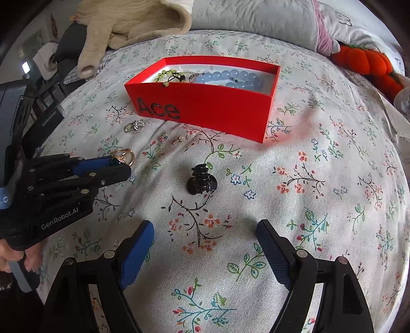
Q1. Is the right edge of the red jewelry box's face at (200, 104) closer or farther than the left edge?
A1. Closer.

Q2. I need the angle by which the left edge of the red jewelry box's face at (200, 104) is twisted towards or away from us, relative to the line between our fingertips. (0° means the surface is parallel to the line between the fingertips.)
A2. 25 degrees away.

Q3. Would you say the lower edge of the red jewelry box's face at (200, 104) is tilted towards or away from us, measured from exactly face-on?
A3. Away.

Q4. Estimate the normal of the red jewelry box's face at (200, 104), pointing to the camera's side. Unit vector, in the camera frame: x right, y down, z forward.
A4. x=-0.43, y=0.79, z=-0.45

